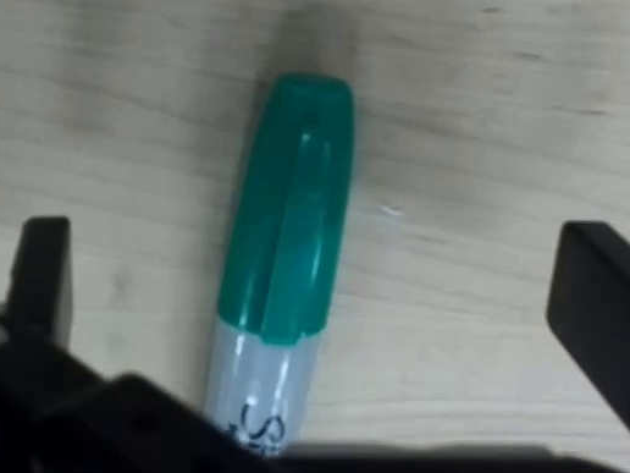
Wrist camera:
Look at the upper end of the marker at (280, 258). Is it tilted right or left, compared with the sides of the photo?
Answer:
Right.
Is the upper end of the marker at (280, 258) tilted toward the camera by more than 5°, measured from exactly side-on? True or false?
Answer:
True.
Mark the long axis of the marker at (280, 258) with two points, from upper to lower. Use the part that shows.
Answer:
(313, 72) and (247, 450)
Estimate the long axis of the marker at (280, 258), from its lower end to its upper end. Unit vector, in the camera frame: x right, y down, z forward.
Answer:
[0.17, -0.90, -0.40]
